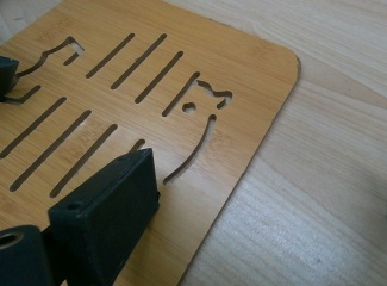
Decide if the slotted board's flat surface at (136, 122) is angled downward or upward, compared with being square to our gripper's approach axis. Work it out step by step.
Normal (right, down, forward): (-0.17, -0.45, -0.88)
Fingers: (0.20, -0.31, 0.93)
Result: up
